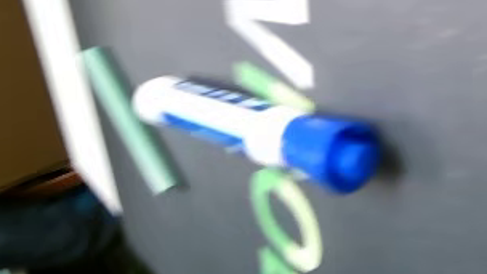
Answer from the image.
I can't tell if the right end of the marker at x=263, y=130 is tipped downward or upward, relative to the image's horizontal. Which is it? Downward.
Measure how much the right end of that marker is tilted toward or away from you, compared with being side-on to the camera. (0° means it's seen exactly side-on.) 61 degrees toward me.
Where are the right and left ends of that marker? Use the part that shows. x=376, y=166 and x=136, y=89
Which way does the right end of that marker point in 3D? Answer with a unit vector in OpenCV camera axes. (0.49, 0.19, -0.85)
